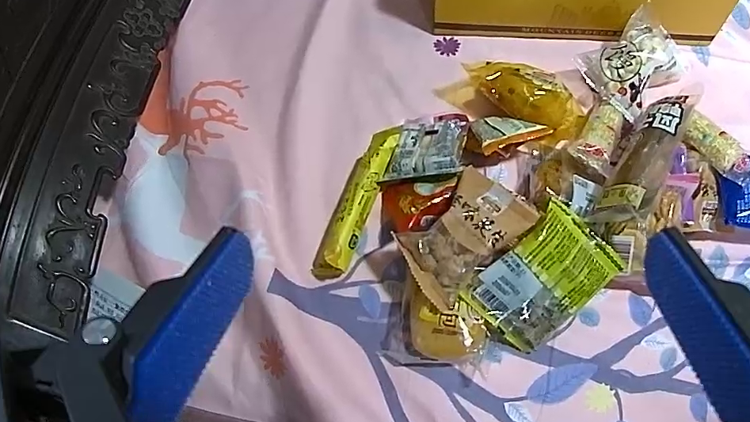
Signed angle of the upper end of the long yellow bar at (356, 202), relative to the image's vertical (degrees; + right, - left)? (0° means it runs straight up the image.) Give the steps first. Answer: Ends: upper (390, 122); lower (323, 281)
Result: 23
